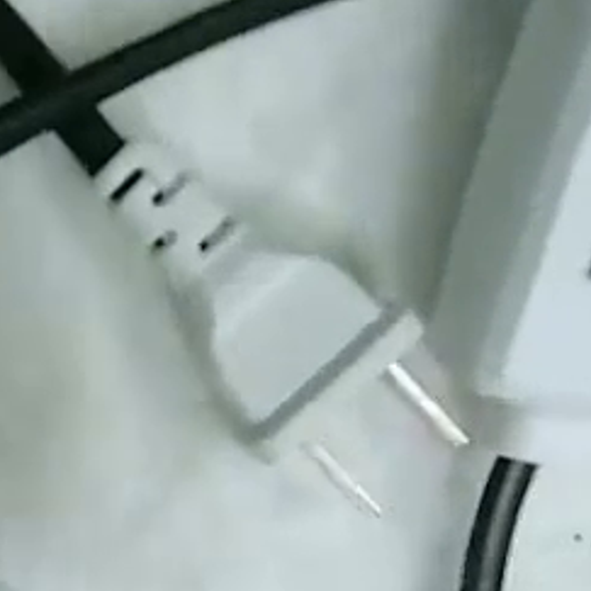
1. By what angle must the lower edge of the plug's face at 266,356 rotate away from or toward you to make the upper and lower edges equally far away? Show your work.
Normal (right, down, forward): (0.17, -0.05, -0.98)
Result: 0°
